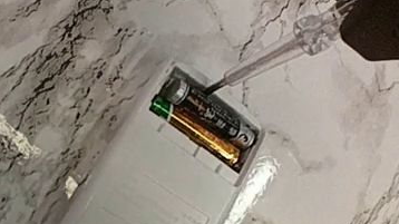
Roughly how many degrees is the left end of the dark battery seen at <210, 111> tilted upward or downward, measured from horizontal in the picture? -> up by 34°
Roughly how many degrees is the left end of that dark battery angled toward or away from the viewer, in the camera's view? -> toward by 23°
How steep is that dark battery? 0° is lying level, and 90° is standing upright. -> 6°
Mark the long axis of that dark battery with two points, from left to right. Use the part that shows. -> <165, 82> and <254, 141>
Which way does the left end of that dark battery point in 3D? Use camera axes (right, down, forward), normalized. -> (-0.78, -0.50, -0.37)
